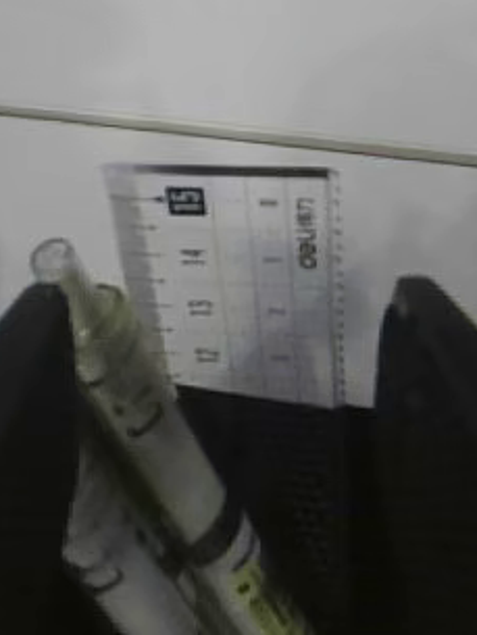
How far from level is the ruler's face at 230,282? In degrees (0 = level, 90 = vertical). 70°
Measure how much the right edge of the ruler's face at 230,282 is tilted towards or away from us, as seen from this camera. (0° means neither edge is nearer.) towards by 10°
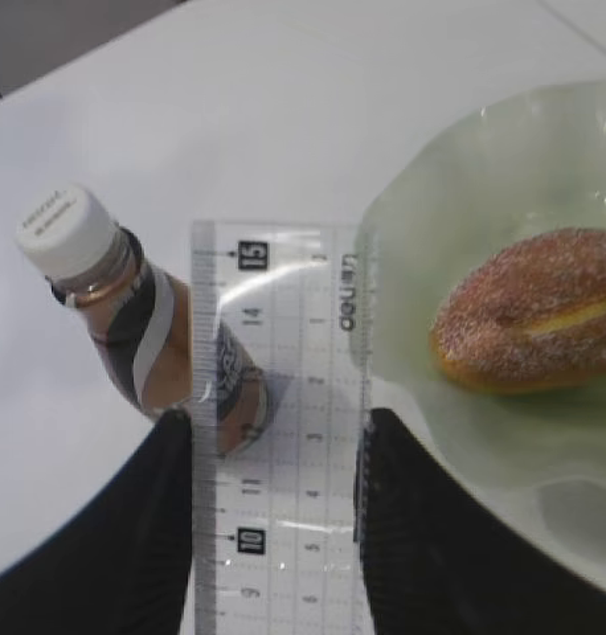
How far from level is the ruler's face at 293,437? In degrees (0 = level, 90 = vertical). 46°
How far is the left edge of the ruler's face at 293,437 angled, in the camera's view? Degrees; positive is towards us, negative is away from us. -6
